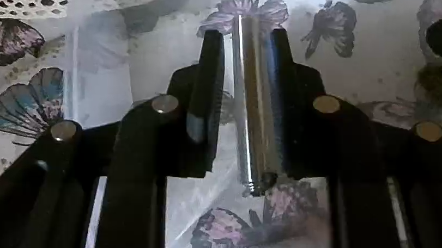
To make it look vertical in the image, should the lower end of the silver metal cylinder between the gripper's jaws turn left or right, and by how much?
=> Turn it left by 4 deg.
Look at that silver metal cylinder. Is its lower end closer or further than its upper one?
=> Closer.
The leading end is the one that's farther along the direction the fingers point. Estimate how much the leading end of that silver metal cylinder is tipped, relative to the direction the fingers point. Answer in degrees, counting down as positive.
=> -28
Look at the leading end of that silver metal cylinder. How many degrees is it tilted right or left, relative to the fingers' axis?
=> Left by 3 deg.
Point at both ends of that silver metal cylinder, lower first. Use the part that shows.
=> (260, 195) and (247, 14)
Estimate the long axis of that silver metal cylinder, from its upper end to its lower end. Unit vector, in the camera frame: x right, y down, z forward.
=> x=0.01, y=0.95, z=-0.30
